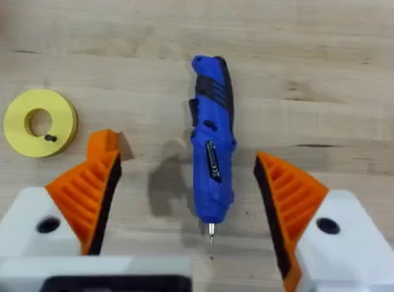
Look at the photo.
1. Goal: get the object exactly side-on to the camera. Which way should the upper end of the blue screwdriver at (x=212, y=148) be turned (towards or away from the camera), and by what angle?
Turn it 7 degrees towards the camera
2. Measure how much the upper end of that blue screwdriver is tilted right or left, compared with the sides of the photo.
0 degrees
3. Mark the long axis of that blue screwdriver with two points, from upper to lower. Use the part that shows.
(x=213, y=55) and (x=211, y=242)
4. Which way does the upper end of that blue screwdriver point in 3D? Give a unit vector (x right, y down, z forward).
[0.02, -0.99, 0.13]
